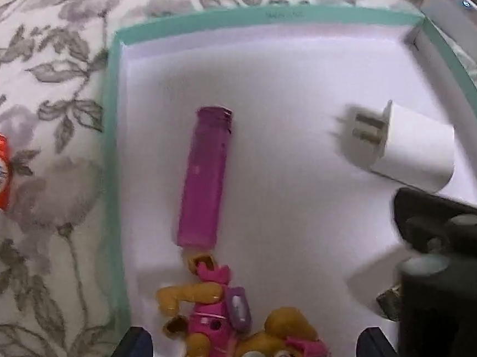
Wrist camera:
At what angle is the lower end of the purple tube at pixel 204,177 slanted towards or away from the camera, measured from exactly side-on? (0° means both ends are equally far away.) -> 26° towards the camera.
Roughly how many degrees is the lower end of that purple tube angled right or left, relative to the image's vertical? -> 8° left.
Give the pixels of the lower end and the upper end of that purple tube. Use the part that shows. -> 195,249 and 215,106
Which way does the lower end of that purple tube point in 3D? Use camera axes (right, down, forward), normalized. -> x=-0.08, y=0.90, z=-0.43
